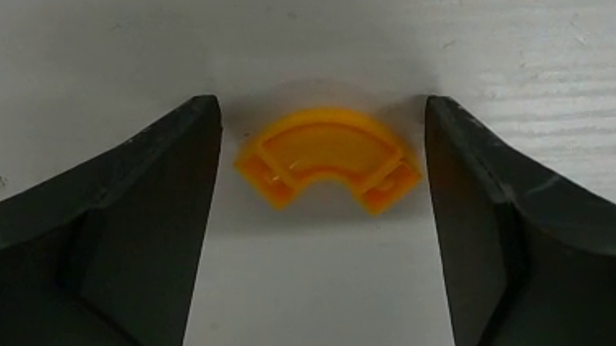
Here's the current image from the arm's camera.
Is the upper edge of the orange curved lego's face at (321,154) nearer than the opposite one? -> yes
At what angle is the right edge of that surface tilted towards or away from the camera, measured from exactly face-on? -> 4 deg towards
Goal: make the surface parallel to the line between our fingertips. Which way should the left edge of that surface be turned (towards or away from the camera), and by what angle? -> turn it 1 deg towards the camera
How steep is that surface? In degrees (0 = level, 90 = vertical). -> 3 deg
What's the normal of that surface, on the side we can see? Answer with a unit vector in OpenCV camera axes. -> (-0.08, 0.38, -0.92)
